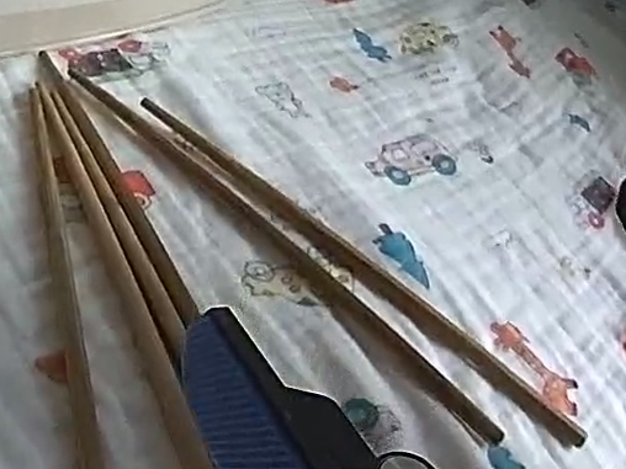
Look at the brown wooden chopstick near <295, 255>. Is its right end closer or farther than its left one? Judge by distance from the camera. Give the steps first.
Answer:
Ends: right <498, 445>; left <77, 71>
Axis, left to right (right, down, forward): (0.76, 0.63, -0.18)
Result: closer
